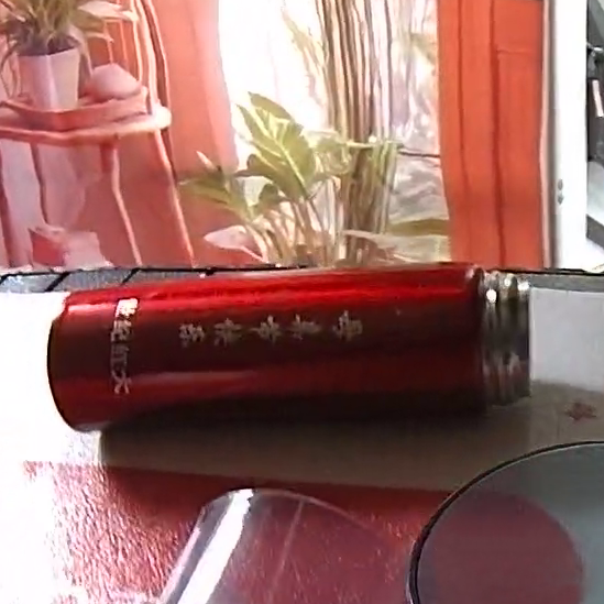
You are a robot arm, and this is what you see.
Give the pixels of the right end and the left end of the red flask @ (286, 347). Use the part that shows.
(529, 333) and (47, 369)

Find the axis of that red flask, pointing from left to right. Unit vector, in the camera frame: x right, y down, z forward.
(0.96, -0.06, -0.26)

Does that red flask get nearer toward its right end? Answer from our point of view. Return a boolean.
true

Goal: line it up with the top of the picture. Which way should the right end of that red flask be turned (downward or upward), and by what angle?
turn it down by 4°

